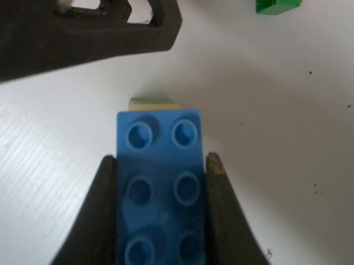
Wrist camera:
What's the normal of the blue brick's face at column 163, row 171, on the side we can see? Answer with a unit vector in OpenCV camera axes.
x=0.10, y=0.09, z=-0.99
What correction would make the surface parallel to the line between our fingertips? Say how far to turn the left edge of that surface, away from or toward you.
Turn it 2° away from me
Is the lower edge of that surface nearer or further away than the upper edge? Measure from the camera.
Further away
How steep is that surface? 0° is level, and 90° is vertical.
7°
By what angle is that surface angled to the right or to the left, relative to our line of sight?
3° right
